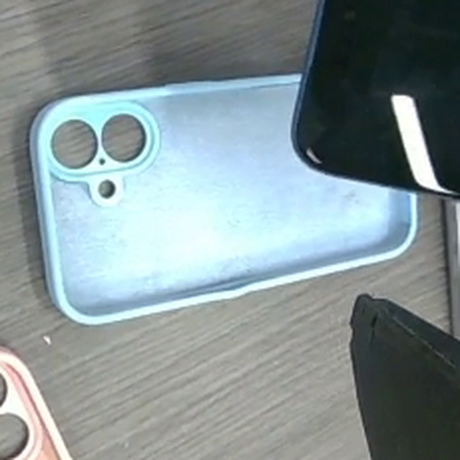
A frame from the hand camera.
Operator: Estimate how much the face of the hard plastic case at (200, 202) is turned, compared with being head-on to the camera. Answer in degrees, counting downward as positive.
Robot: 1
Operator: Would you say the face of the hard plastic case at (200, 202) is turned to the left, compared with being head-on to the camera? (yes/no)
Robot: no
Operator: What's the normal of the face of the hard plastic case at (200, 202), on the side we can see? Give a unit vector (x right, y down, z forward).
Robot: (0.49, 0.05, -0.87)
